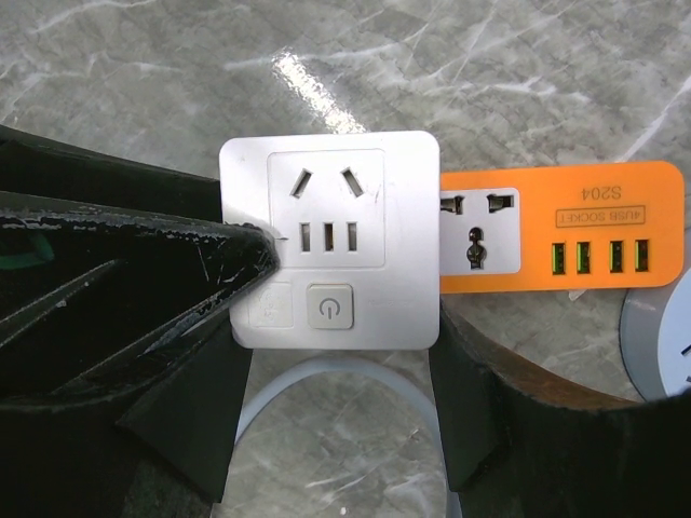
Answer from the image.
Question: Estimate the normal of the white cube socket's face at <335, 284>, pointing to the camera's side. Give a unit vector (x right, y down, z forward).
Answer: (-0.12, 0.12, -0.99)

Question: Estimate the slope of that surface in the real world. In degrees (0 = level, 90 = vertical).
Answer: 2 degrees

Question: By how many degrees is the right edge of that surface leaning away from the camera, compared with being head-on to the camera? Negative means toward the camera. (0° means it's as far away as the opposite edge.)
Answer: -8

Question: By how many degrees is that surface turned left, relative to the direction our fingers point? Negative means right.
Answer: 7

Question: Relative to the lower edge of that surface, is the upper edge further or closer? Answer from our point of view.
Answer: closer

